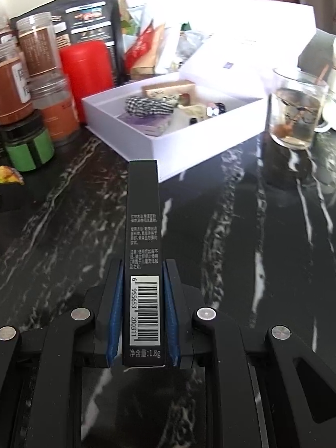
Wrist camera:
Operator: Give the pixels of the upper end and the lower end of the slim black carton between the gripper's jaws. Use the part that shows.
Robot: [143, 159] and [143, 367]
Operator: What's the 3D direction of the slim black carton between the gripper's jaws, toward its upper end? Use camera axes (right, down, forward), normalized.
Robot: [-0.06, -0.83, 0.56]
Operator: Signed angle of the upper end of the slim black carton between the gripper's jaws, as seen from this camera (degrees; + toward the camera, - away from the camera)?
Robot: -30
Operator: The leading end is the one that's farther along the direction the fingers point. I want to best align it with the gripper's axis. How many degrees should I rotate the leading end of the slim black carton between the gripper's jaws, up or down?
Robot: turn it 36° down
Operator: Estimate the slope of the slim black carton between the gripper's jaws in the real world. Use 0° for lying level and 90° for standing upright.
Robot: 7°
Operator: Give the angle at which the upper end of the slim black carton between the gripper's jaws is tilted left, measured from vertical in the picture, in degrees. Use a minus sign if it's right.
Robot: 0
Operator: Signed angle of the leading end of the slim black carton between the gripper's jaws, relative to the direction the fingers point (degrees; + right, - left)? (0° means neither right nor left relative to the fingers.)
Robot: 0
